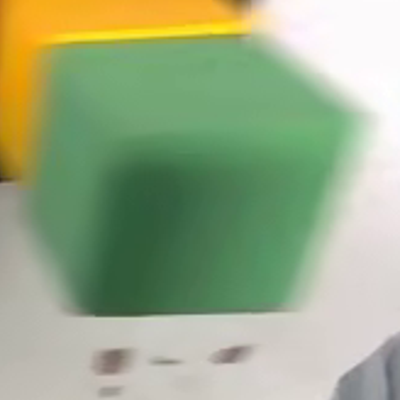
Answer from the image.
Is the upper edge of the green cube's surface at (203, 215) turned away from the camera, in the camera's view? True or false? false
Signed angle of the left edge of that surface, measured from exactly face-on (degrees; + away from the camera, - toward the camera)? -24
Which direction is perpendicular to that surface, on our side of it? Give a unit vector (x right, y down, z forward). (0.35, 0.50, -0.79)
